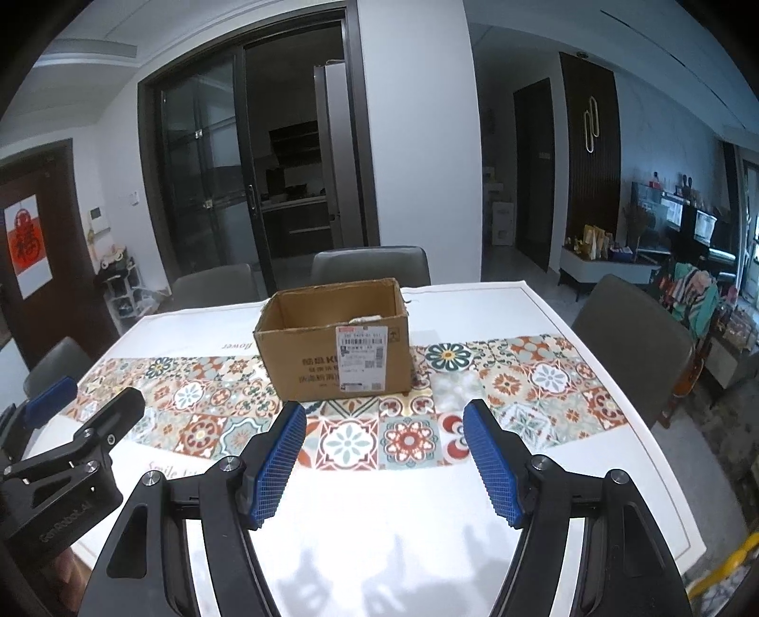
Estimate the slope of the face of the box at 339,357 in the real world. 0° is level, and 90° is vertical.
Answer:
89 deg
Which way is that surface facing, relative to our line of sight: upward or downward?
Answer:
Downward
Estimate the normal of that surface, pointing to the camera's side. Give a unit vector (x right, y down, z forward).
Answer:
(0.06, 0.48, -0.88)
